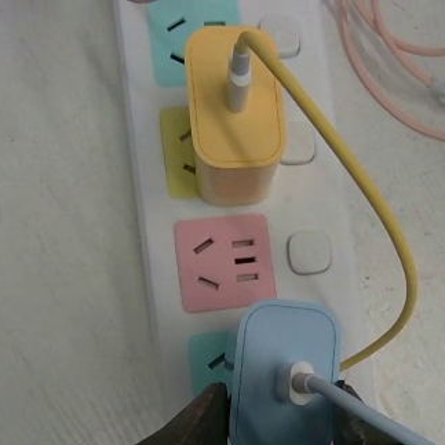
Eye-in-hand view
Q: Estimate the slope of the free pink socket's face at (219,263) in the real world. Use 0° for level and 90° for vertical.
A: 3°
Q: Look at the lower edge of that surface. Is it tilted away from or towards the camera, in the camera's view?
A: towards
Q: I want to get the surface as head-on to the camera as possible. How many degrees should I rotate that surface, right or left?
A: turn it right by 2°
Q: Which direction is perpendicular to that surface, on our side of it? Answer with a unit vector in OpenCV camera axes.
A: [-0.03, -0.27, -0.96]
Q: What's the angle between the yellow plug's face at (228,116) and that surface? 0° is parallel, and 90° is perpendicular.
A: 5°
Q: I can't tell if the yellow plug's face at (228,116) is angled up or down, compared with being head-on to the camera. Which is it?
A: up
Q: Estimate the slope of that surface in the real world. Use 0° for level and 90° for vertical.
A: 6°
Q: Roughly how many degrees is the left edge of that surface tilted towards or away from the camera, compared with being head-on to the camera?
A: away by 4°
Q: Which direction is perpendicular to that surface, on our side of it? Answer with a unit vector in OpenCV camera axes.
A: [-0.09, -0.20, -0.98]
